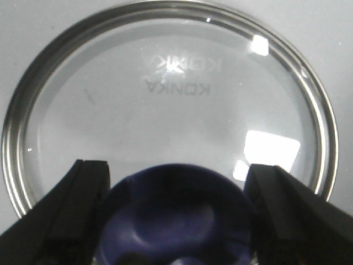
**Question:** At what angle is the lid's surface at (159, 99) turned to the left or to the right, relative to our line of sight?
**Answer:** 4° to the left.

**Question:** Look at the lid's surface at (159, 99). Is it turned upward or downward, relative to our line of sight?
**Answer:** Downward.

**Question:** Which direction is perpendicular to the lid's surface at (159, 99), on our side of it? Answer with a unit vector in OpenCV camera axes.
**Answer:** [0.00, 0.32, -0.95]

